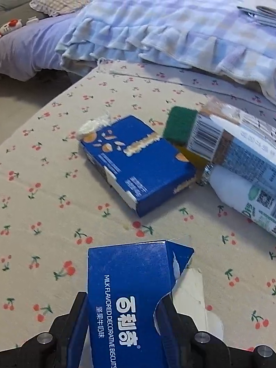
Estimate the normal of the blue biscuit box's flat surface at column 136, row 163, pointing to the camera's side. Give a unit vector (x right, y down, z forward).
(-0.06, -0.60, -0.80)

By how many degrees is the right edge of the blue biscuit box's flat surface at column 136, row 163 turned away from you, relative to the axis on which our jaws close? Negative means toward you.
-7

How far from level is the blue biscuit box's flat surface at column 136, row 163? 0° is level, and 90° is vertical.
3 degrees

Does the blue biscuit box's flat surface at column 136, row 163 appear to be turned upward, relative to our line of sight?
Yes

